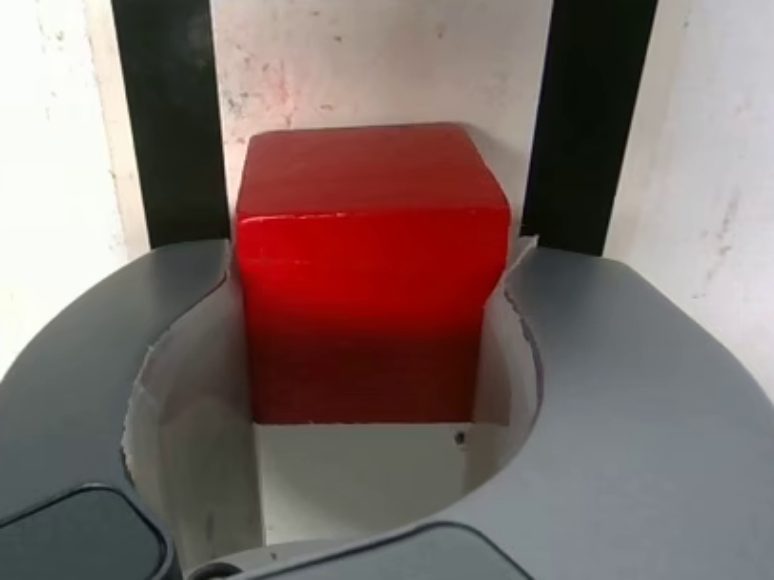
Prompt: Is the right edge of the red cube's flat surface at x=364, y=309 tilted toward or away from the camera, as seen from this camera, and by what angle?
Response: away by 3 degrees

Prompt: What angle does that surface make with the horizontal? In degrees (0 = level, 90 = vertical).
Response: 8 degrees

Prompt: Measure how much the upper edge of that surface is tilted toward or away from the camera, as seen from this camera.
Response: toward by 26 degrees

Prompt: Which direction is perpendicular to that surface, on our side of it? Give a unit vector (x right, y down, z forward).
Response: x=0.07, y=0.41, z=-0.91

